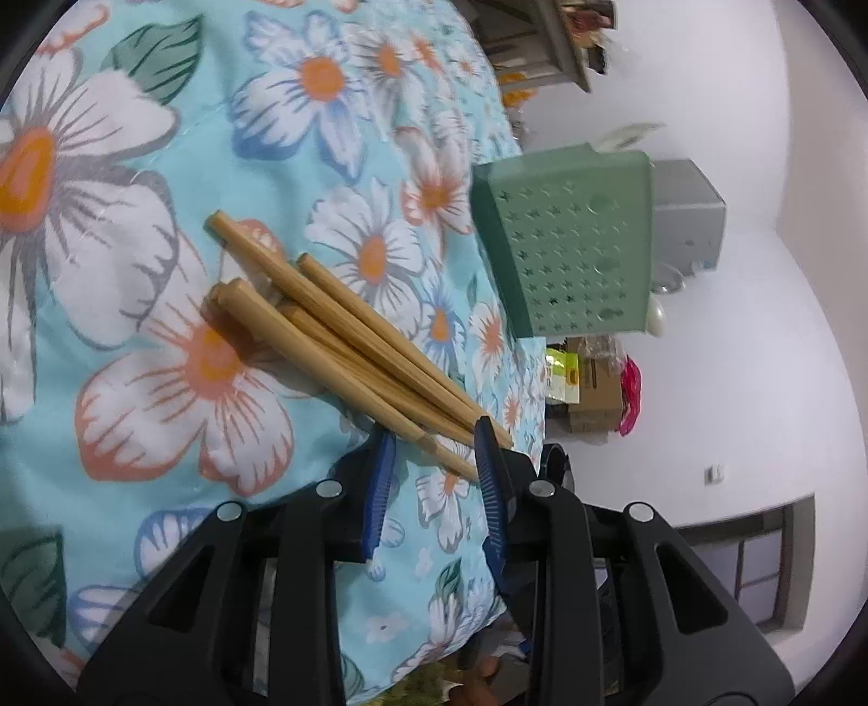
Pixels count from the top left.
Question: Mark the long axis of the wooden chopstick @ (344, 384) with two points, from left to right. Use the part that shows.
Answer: (218, 281) and (479, 476)

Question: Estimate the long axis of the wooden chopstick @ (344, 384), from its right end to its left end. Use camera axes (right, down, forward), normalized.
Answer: [-0.41, -0.51, -0.76]

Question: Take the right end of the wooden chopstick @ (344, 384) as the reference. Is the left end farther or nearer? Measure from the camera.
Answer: Nearer.

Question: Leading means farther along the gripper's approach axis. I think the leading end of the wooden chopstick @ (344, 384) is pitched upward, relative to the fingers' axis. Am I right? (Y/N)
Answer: N

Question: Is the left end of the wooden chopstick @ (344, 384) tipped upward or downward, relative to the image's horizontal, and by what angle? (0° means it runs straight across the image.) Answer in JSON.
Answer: {"direction": "up", "degrees": 37}

